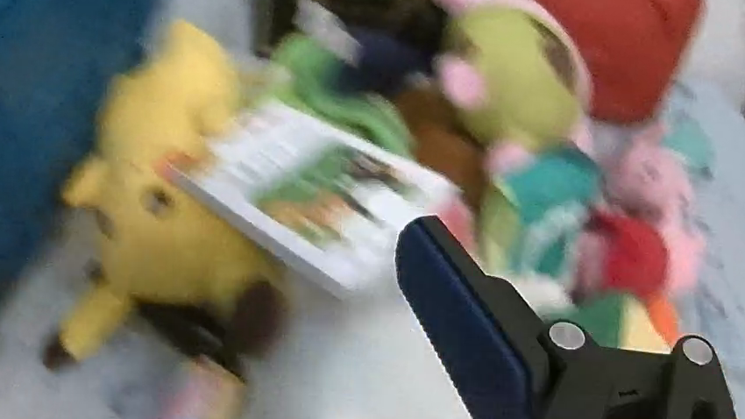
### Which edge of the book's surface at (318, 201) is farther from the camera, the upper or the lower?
Upper

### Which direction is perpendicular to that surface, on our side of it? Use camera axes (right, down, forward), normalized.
[0.04, -0.72, -0.69]

